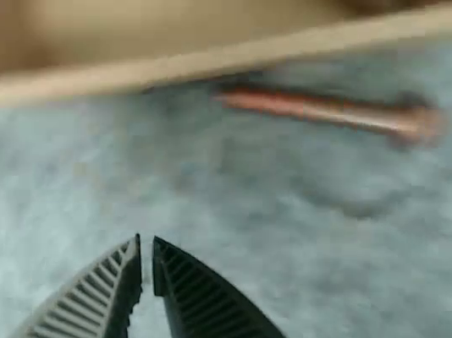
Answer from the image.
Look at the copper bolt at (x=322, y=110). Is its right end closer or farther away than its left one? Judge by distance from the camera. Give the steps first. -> Ends: right (x=443, y=130); left (x=218, y=93)
Axis, left to right (right, down, forward): [0.98, 0.16, 0.13]
Result: farther away
